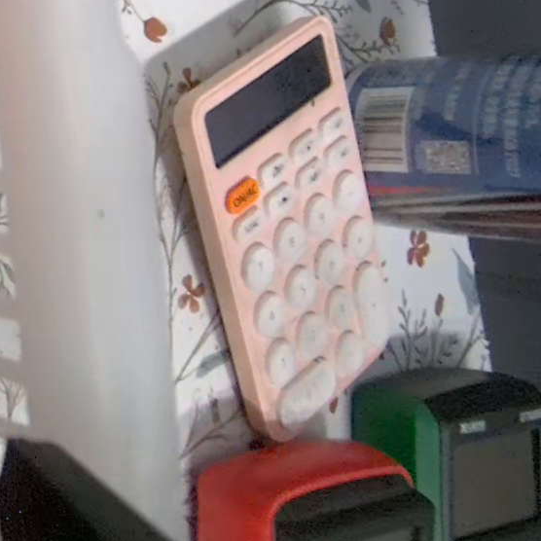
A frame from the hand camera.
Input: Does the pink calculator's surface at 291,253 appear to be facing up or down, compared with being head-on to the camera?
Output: Down.
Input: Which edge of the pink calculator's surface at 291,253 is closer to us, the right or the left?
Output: The left edge.
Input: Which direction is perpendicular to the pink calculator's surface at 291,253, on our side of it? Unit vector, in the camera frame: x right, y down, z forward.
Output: (0.86, 0.17, -0.47)
